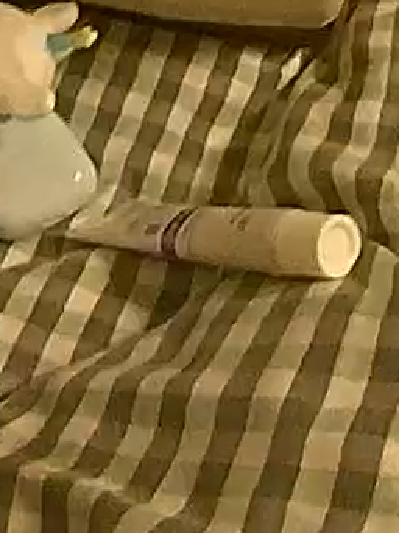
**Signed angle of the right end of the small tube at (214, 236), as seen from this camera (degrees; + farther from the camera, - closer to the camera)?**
-49

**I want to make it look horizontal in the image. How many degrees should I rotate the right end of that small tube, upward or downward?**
Turn it 6° upward.

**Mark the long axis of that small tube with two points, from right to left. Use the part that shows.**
(362, 248) and (67, 216)

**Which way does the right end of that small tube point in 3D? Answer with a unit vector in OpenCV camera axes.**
[0.66, 0.10, -0.75]

